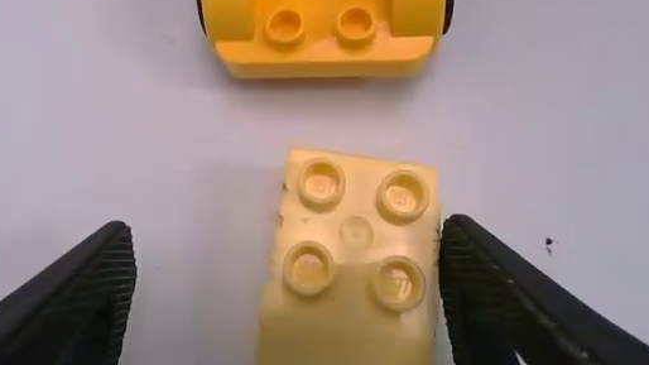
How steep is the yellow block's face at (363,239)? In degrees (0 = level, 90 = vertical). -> 1 degree.
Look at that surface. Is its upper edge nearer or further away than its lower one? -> Further away.
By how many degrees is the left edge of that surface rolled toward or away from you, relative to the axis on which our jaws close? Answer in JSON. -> {"direction": "away", "degrees": 2}
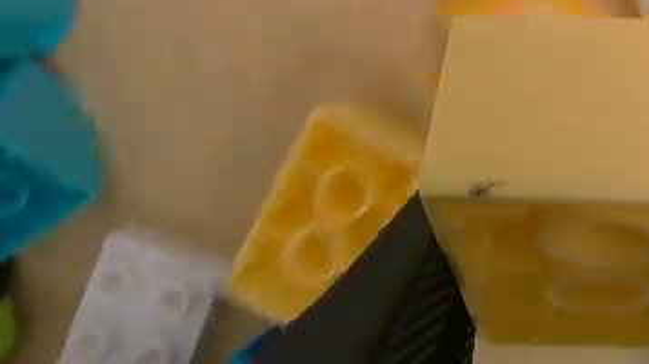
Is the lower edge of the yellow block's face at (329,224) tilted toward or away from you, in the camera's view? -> Away.
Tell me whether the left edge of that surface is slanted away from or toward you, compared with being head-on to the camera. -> Away.
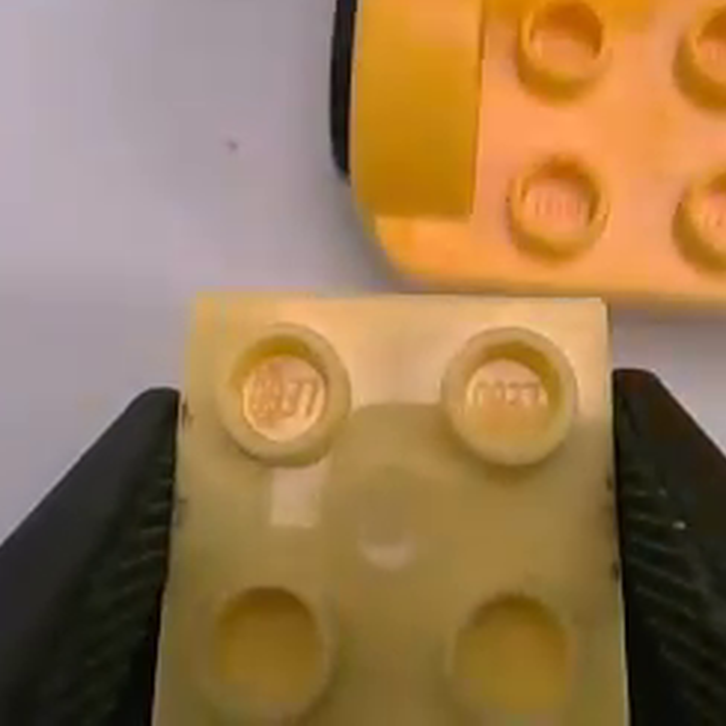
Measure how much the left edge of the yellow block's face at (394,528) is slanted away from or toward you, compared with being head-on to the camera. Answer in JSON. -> {"direction": "away", "degrees": 3}
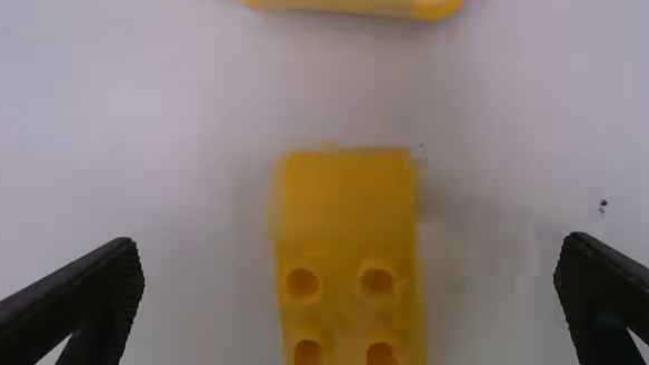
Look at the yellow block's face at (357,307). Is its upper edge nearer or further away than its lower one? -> Nearer.
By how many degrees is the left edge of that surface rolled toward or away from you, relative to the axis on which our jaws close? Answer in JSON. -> {"direction": "away", "degrees": 4}
